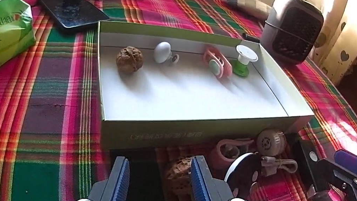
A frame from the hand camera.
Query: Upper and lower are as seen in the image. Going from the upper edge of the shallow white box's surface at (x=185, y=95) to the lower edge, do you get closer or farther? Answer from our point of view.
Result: Closer
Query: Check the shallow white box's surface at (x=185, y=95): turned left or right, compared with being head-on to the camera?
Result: Right
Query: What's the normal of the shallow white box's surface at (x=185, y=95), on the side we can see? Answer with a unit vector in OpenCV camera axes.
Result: (0.31, -0.67, -0.68)
